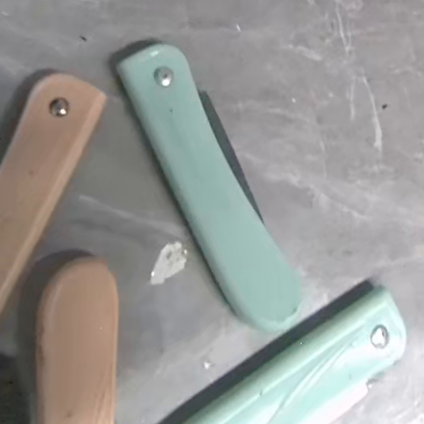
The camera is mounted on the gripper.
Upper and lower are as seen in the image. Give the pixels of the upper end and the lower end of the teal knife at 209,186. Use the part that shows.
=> 142,49 and 280,331
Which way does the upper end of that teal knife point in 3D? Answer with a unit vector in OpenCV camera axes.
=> [-0.48, -0.88, -0.05]
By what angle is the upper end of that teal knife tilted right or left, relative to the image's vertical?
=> 26° left
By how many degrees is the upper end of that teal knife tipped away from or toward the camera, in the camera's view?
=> 1° toward
